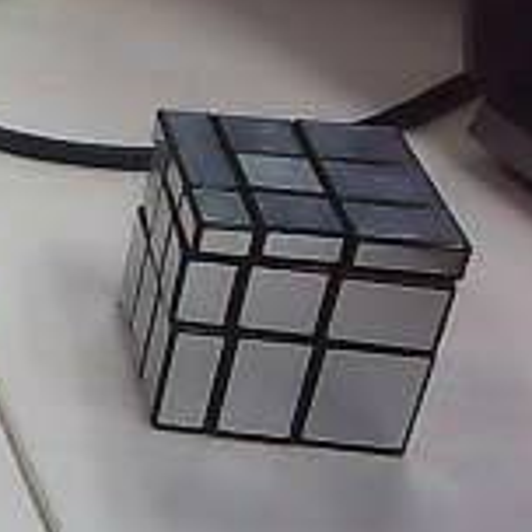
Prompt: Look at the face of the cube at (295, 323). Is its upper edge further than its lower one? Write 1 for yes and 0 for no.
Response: 0

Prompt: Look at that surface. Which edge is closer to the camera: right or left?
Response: Left.

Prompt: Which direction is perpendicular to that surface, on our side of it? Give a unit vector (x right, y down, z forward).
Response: [0.20, 0.54, -0.82]

